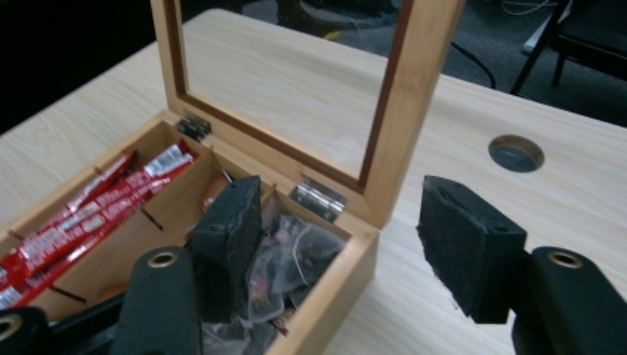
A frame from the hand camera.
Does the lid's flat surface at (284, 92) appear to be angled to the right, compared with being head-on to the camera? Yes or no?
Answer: No
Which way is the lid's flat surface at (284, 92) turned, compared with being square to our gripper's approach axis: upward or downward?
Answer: Down
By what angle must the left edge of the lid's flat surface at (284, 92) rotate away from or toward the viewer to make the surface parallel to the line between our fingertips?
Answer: Turn it 35 deg toward the viewer
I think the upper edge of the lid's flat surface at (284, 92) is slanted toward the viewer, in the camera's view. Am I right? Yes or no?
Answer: Yes
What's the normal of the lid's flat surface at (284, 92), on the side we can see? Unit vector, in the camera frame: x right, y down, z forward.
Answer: (-0.57, 0.39, -0.72)
